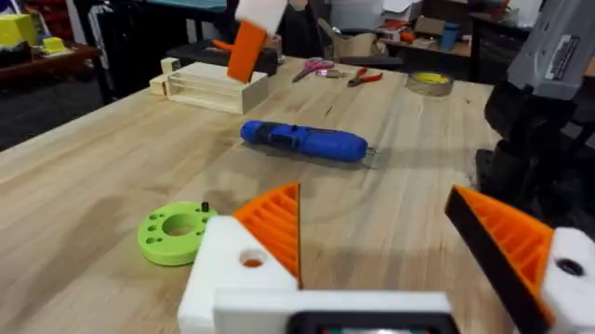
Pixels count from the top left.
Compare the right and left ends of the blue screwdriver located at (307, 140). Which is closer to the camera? Right
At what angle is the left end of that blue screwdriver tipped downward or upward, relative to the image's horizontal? Up by 10 degrees
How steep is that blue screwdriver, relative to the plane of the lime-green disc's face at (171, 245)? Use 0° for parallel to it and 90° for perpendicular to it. 2 degrees
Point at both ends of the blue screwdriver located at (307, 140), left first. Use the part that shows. (241, 128) and (374, 152)
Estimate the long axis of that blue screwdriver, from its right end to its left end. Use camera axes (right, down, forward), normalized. x=-0.93, y=-0.19, z=0.30
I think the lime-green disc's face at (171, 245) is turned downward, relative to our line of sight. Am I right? No
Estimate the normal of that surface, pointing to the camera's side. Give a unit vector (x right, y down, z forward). x=0.04, y=-0.84, z=-0.55
